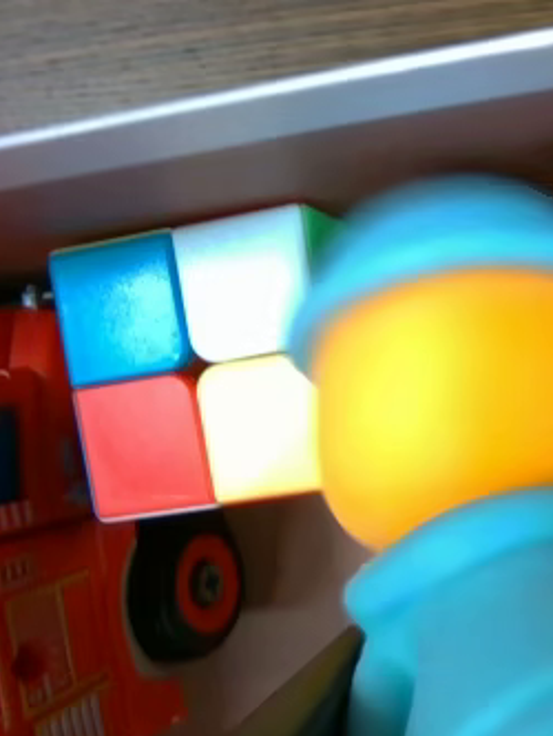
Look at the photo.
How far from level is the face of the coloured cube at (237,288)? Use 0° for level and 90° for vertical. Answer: 5 deg
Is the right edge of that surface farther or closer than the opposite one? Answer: closer
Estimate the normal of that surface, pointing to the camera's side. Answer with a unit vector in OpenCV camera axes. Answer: [-0.43, -0.05, -0.90]
